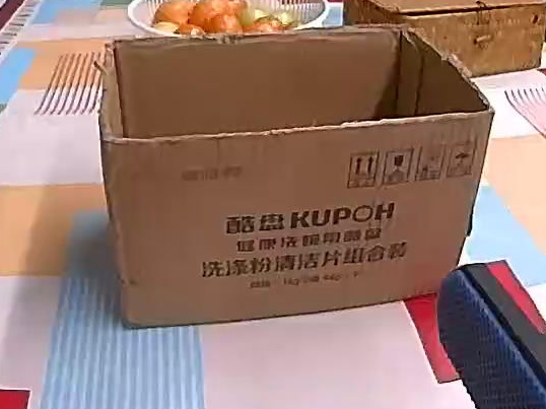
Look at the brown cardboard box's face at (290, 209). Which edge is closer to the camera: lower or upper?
upper
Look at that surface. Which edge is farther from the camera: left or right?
right
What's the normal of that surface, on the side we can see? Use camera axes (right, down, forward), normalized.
(0.17, 0.61, -0.77)
